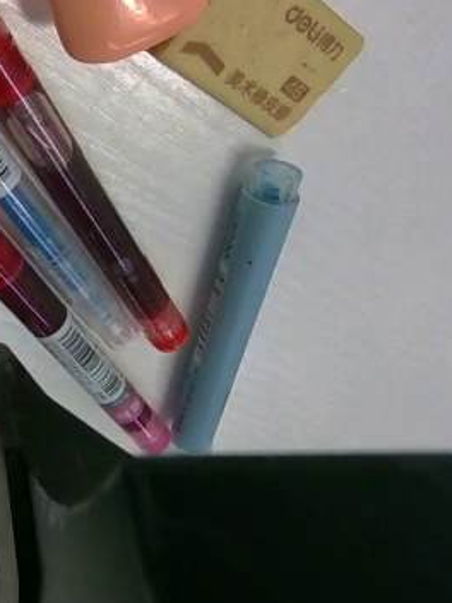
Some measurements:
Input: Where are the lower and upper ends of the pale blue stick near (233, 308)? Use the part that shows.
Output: (183, 450) and (283, 160)
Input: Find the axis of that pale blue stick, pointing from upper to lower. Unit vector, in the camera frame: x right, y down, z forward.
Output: [-0.24, 0.77, 0.58]
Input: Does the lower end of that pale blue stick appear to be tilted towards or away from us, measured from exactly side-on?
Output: away from us
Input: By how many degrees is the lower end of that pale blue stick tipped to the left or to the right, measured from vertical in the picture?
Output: to the left by 19°
